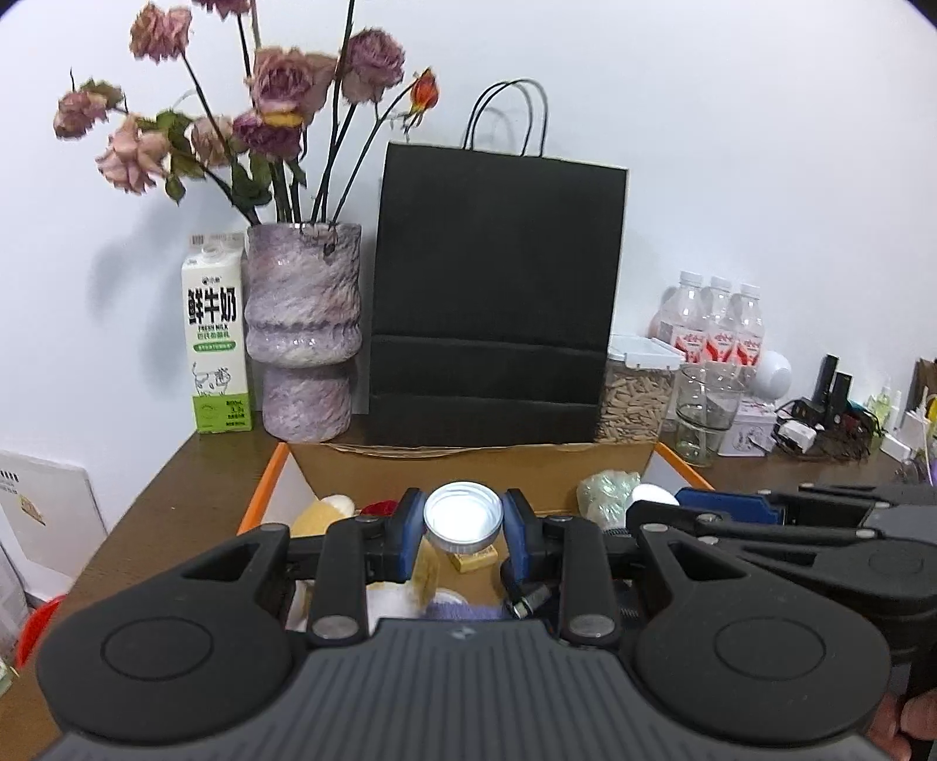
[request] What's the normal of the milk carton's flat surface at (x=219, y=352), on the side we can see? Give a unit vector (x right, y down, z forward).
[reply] (0.36, 0.31, -0.88)
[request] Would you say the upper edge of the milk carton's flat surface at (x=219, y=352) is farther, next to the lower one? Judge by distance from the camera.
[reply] no
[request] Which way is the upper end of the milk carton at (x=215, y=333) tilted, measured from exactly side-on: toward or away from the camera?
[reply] toward
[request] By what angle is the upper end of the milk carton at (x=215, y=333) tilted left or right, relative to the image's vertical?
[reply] left by 3°
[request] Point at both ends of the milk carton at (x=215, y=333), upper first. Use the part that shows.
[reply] (x=214, y=234) and (x=225, y=433)
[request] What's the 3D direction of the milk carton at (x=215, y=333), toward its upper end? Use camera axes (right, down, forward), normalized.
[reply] (0.08, -0.95, -0.30)
